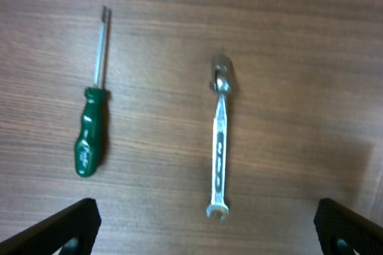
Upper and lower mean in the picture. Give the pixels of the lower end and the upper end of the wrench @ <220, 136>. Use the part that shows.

<216, 220> and <223, 54>

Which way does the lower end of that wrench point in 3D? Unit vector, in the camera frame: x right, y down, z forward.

(0.00, 0.96, 0.27)

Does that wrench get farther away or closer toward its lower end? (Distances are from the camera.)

Farther away

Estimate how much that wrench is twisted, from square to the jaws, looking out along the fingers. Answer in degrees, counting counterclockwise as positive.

-1

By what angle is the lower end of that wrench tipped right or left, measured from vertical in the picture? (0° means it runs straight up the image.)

Left by 2 degrees

